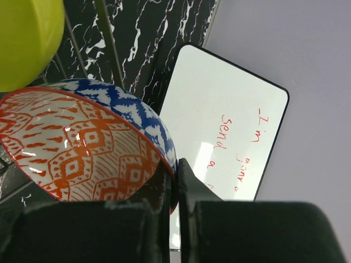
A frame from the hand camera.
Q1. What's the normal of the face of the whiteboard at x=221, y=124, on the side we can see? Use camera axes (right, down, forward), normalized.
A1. (0.33, 0.15, -0.93)

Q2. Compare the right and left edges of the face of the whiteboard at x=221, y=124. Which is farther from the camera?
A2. The right edge

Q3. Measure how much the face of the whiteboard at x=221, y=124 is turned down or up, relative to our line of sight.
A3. Down by 8 deg

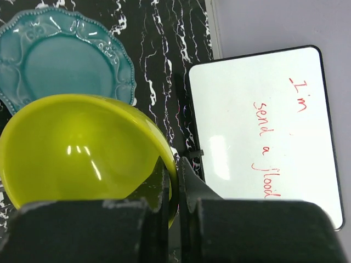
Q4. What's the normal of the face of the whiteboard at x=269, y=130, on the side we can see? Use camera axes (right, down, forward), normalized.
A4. (-0.04, 0.01, -1.00)

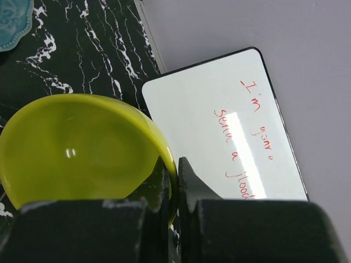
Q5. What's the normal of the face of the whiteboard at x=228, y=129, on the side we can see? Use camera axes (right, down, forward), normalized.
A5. (0.26, -0.02, -0.97)

